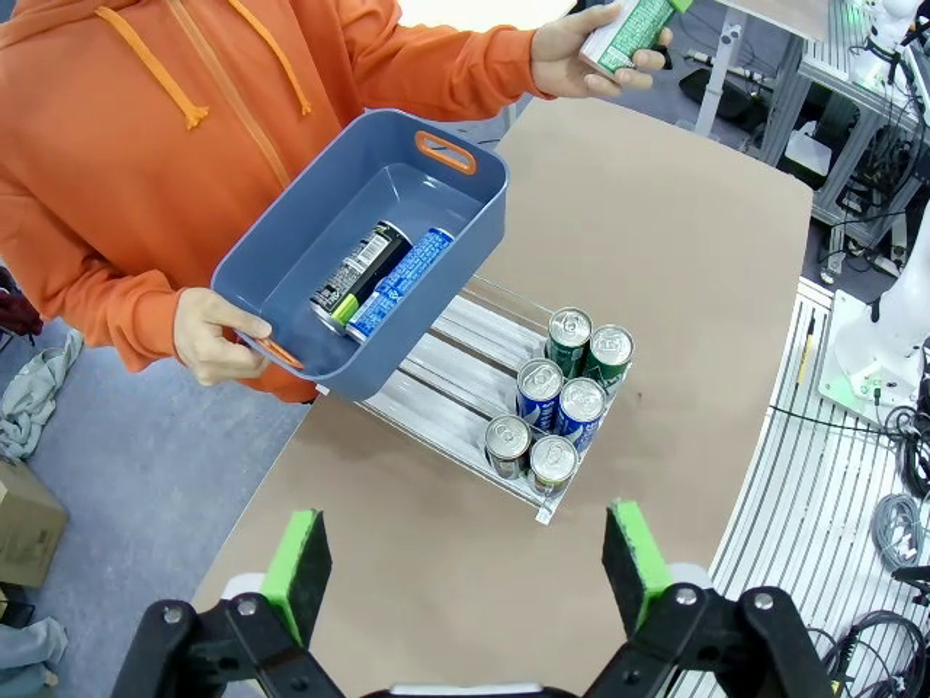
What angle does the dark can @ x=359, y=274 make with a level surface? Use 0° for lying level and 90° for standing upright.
8 degrees
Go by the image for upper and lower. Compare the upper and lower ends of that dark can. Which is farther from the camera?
the upper end
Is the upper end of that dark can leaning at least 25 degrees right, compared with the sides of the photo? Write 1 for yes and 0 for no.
1
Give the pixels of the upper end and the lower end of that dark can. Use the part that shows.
x=398, y=229 and x=322, y=320
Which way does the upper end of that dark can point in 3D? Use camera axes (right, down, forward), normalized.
[0.61, -0.78, 0.16]
